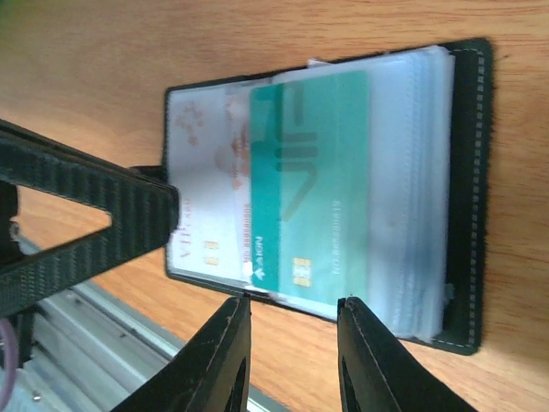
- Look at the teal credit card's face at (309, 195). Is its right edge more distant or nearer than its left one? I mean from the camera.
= nearer
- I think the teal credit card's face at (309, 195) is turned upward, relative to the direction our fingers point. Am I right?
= yes
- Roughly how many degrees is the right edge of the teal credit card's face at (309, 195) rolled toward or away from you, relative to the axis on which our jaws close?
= toward by 32°
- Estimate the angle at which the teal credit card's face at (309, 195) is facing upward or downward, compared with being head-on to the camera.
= down by 5°
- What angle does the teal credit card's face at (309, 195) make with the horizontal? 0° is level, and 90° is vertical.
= 1°
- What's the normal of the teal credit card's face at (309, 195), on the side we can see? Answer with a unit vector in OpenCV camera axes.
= (-0.57, 0.09, -0.81)
